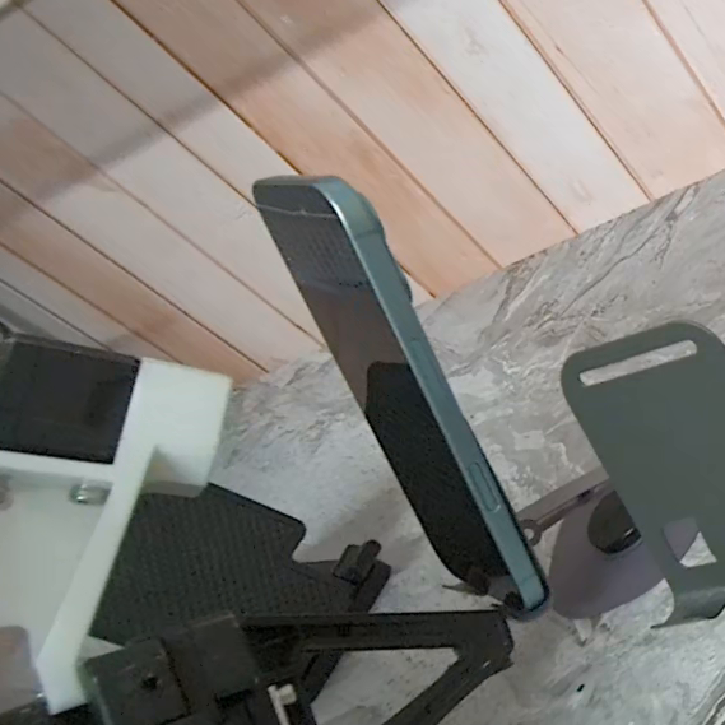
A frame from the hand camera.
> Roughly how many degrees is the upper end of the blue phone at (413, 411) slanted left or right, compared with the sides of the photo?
Left by 27°
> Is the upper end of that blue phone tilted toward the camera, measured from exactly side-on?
Yep
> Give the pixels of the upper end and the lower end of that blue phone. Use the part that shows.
(293, 172) and (520, 621)
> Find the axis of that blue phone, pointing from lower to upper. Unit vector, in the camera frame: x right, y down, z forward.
x=-0.39, y=-0.90, z=-0.18
